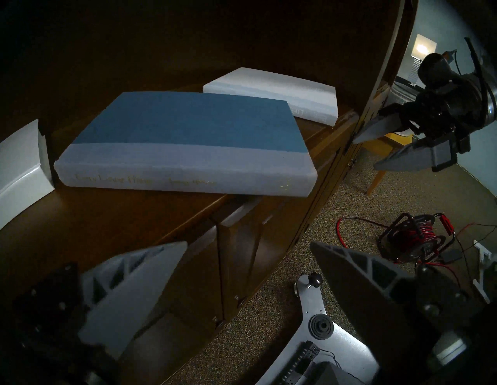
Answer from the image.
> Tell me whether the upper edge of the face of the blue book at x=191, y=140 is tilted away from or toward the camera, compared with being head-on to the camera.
Away.
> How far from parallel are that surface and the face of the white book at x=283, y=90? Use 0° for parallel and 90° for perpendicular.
1°.
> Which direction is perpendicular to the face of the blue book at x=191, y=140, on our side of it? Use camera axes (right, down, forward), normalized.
(0.09, -0.66, -0.74)
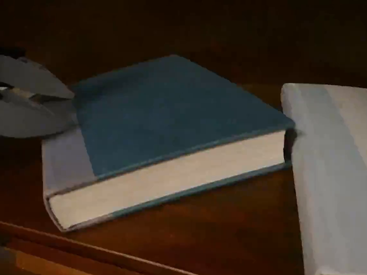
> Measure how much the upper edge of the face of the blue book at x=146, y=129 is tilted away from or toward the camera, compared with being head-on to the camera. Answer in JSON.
{"direction": "away", "degrees": 68}
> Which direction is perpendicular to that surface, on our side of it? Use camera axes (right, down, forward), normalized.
(-0.12, -0.90, -0.41)
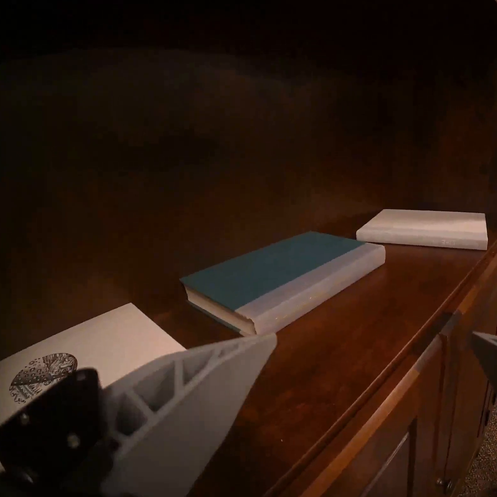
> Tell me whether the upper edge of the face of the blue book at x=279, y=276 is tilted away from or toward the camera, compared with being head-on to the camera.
Away.
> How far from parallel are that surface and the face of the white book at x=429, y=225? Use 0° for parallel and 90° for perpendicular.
1°.
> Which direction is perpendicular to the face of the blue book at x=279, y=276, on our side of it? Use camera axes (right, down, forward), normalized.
(-0.15, -0.94, -0.32)
